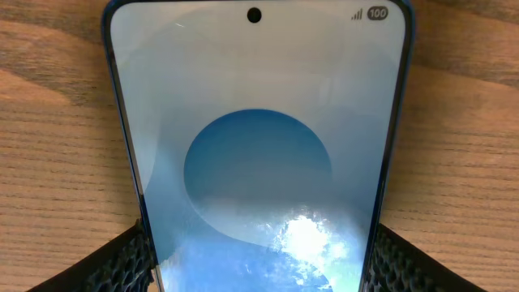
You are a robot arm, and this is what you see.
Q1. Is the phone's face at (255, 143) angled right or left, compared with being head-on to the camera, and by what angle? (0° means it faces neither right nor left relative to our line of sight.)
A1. Left by 3°

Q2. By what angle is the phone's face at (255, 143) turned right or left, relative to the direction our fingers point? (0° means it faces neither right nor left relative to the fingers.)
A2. Left by 1°

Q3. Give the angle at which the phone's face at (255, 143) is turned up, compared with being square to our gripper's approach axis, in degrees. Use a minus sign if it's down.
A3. 4

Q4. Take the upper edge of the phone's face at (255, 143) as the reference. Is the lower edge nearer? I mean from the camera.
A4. No

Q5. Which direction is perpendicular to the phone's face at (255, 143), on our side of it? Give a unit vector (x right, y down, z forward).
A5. [-0.03, 0.37, -0.93]

